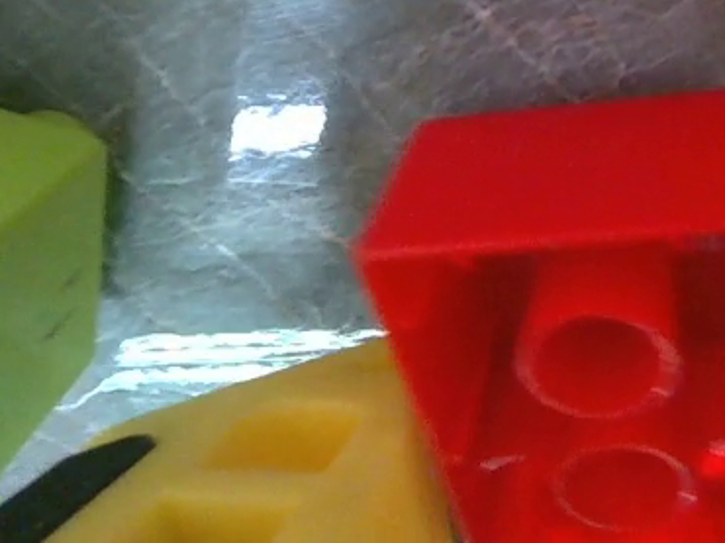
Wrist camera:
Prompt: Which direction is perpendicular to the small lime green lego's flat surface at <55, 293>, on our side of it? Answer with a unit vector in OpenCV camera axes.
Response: (0.96, 0.28, -0.10)

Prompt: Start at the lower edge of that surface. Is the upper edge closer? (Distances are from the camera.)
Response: yes

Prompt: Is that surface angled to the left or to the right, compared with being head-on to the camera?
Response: right

